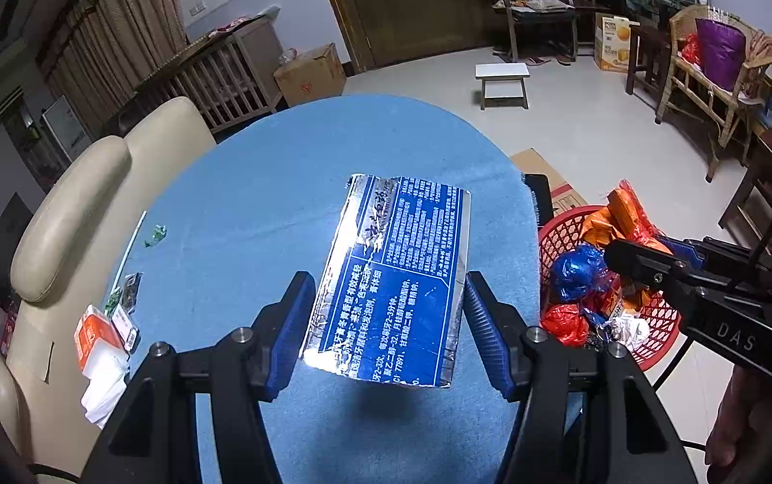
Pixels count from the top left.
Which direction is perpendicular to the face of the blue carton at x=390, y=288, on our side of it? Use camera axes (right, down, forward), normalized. (0.14, -0.41, -0.90)
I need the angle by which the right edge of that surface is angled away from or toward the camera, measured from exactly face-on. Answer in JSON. {"direction": "away", "degrees": 9}
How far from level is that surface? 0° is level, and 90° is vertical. 26°
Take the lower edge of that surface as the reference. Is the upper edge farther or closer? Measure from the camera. Farther
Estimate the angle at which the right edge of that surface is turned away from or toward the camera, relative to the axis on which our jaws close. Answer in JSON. {"direction": "away", "degrees": 7}
